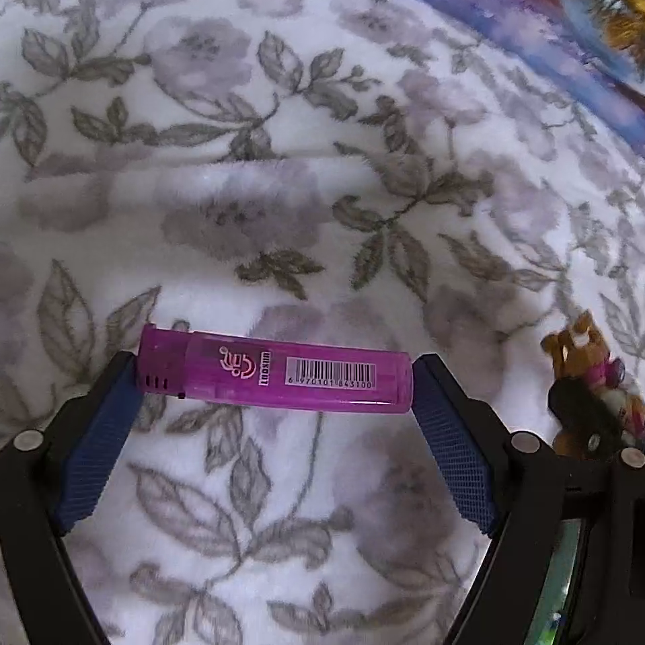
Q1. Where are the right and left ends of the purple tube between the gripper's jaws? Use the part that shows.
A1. (413, 385) and (137, 356)

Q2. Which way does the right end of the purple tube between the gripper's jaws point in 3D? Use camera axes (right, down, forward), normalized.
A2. x=0.99, y=0.10, z=0.12

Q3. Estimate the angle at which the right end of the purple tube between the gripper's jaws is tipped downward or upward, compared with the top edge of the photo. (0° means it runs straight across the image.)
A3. 6° down

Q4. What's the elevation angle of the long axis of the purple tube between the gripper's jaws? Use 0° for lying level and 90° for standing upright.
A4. 9°

